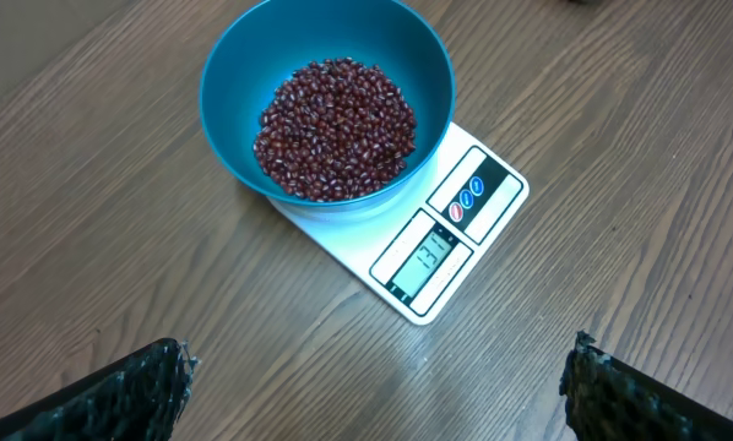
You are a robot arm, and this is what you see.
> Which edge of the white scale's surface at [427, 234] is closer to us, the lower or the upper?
Lower.
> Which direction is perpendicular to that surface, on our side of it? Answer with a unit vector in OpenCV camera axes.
[0.04, -0.22, -0.97]
